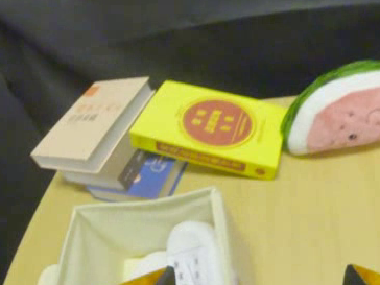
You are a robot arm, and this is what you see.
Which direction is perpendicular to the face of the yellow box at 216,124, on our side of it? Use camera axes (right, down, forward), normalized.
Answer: x=-0.01, y=-0.64, z=-0.77
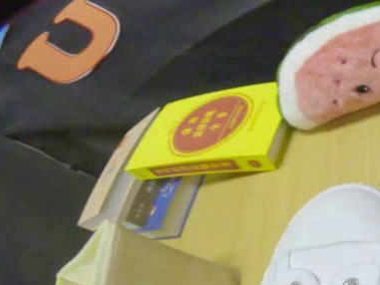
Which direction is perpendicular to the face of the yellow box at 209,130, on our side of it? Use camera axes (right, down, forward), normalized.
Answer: x=-0.56, y=-0.60, z=-0.58
